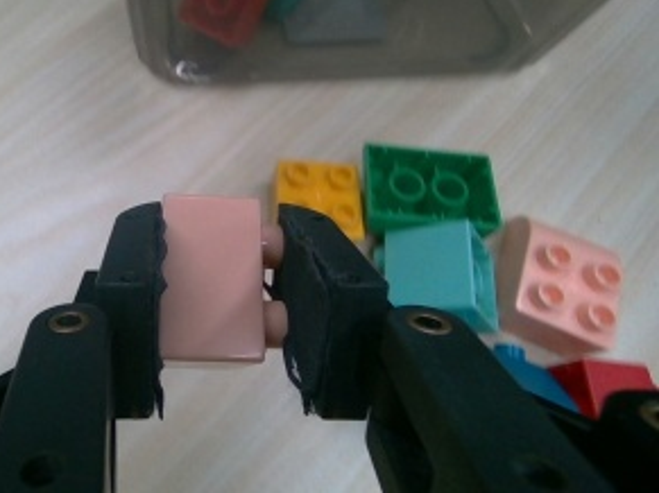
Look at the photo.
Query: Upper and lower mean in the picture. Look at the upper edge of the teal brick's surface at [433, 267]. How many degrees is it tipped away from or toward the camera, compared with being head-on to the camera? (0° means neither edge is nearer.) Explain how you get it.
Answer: Normal (right, down, forward): [-0.43, -0.40, -0.81]
Result: 22 degrees away
